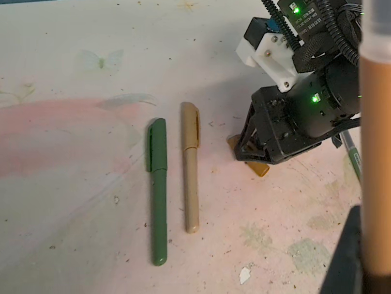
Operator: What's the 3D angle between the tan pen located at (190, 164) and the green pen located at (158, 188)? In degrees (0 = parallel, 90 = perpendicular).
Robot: 3 deg
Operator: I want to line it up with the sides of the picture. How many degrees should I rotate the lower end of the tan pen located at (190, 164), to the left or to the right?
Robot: turn it left by 1 deg
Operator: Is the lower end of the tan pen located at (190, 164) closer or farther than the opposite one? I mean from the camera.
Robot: closer
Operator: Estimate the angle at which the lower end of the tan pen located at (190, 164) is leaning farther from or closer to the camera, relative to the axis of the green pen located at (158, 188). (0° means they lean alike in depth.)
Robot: closer by 1 deg
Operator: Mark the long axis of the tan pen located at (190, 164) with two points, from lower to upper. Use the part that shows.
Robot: (191, 233) and (190, 101)
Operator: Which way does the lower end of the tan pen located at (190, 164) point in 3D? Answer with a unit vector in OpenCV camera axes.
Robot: (0.08, 0.86, -0.51)
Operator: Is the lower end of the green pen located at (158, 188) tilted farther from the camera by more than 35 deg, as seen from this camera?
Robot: no
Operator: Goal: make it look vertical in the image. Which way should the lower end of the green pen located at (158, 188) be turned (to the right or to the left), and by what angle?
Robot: turn it left by 1 deg
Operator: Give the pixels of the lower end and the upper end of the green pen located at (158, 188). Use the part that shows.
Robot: (160, 265) and (157, 118)
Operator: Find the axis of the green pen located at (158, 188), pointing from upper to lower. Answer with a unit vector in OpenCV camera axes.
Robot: (0.14, 0.86, -0.49)
